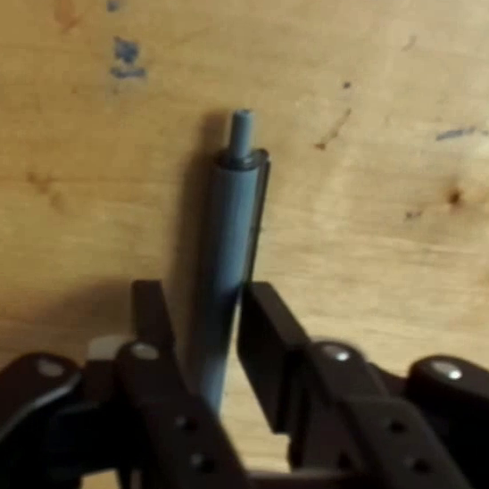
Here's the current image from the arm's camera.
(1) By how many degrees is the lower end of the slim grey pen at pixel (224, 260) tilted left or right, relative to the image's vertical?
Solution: Left by 10°
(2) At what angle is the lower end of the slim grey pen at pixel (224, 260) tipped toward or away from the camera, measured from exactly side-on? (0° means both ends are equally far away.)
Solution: Away from the camera by 33°
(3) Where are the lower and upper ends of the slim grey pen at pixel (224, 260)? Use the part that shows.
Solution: (198, 407) and (251, 110)
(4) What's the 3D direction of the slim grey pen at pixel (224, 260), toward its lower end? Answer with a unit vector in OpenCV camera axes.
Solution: x=-0.16, y=0.86, z=0.49
